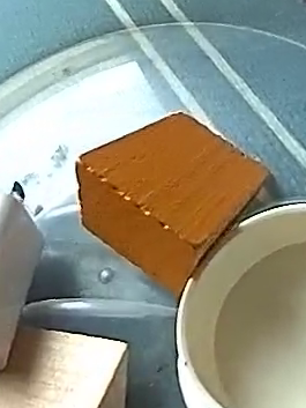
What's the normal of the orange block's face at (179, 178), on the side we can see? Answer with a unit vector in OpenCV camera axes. (0.37, -0.72, -0.58)
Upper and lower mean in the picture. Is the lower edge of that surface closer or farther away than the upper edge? Closer
